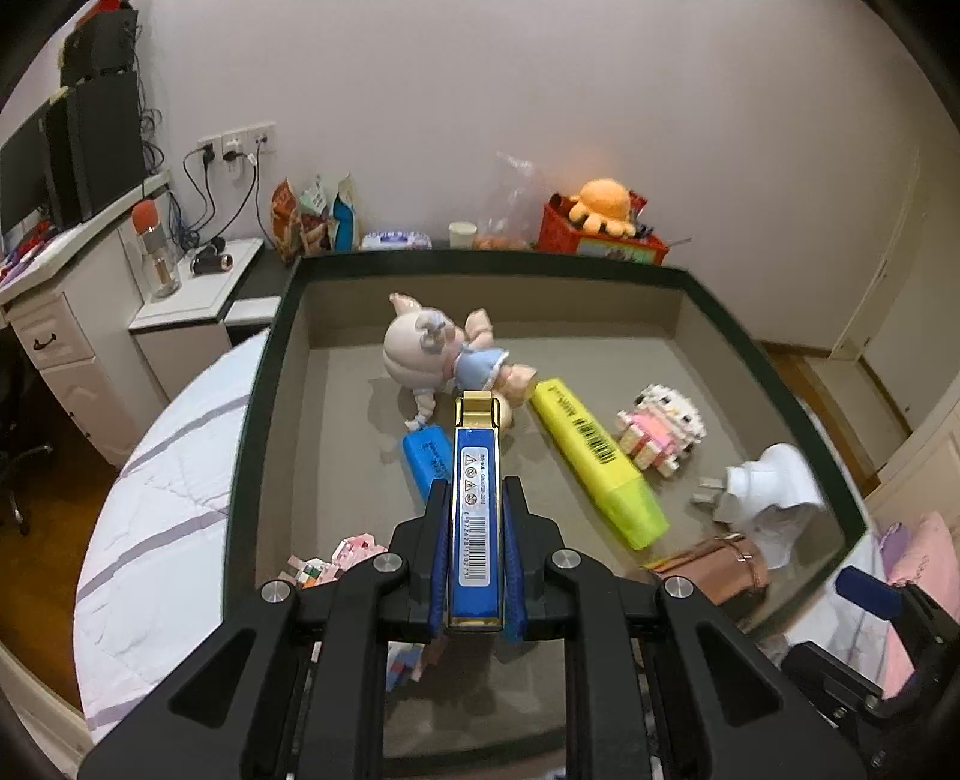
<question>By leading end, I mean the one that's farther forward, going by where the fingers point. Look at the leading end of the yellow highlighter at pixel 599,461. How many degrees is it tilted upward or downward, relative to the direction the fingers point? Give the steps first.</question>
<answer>Ends: upper 540,382; lower 654,541
Axis, lower to upper (right, down, forward): [-0.42, -0.68, 0.61]
Fingers: [-0.03, -0.25, 0.97]
Result: up by 33 degrees</answer>
